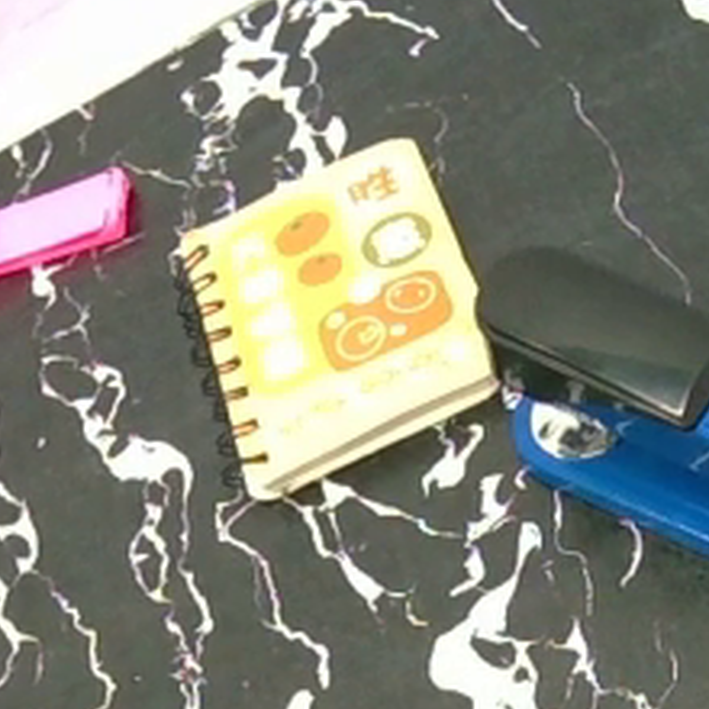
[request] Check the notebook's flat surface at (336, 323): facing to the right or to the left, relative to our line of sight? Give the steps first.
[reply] Normal (right, down, forward): (-0.38, -0.60, -0.71)
Result: left
